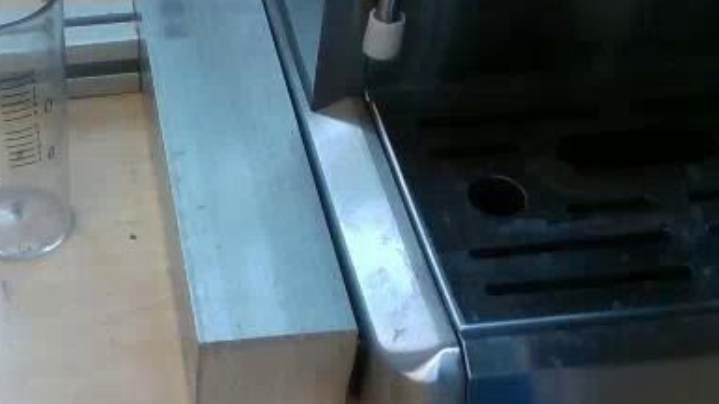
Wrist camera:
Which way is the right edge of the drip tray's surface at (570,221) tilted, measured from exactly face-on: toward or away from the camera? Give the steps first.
Normal (right, down, forward): x=0.13, y=-0.70, z=-0.70
Result: Away from the camera
